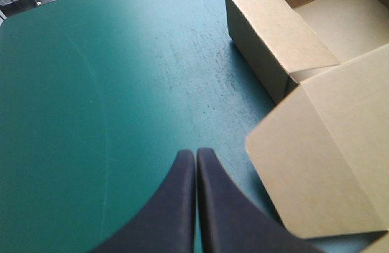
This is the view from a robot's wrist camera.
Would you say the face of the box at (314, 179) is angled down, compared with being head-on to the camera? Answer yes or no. Yes
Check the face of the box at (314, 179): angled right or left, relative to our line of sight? Left
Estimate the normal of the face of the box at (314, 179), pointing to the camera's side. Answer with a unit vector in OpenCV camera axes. [-0.79, 0.22, -0.57]
